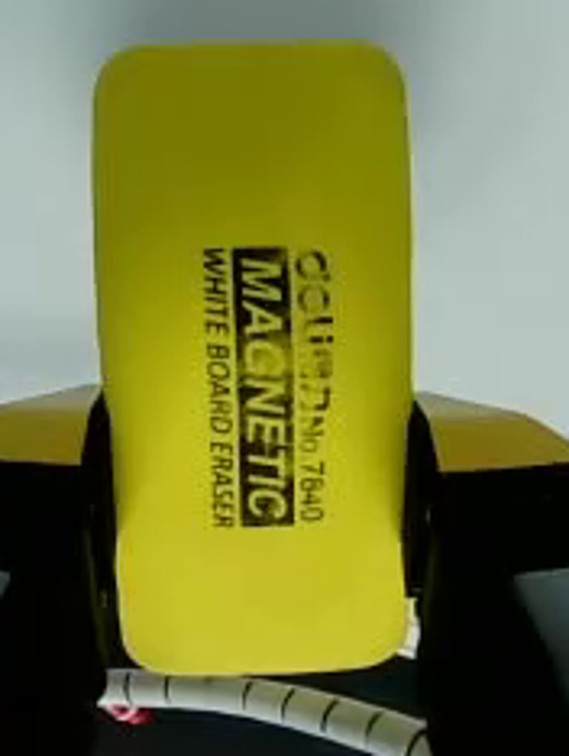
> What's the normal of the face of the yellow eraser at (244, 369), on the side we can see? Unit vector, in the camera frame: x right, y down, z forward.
(0.06, 0.20, -0.98)
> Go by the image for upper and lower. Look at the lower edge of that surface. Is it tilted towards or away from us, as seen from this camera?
Away.
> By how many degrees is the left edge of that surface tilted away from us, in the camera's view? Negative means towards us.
0
